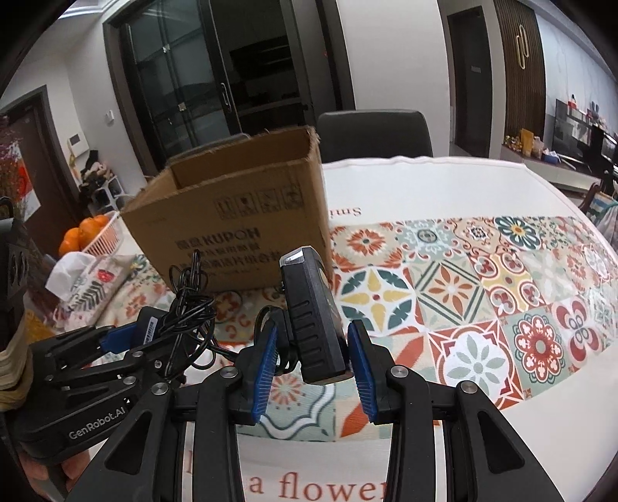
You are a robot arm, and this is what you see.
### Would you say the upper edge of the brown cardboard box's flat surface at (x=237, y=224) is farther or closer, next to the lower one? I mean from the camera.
Closer

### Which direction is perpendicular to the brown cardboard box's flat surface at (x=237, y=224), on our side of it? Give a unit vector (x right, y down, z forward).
[-0.02, 0.67, -0.74]

